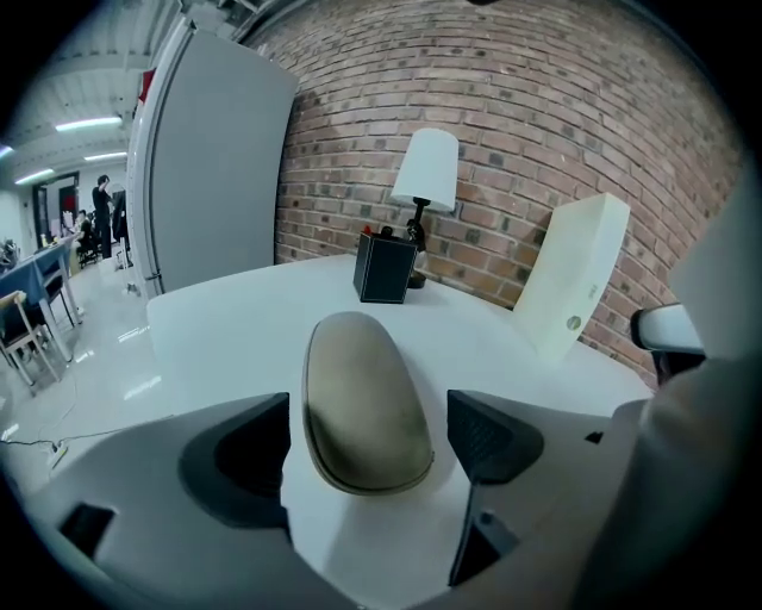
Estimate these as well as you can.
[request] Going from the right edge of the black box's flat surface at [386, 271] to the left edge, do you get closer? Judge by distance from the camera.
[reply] Yes
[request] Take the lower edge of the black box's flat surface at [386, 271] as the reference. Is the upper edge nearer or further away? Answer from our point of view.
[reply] Nearer
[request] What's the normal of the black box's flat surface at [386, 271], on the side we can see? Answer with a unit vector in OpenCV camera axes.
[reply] x=0.29, y=0.49, z=-0.82
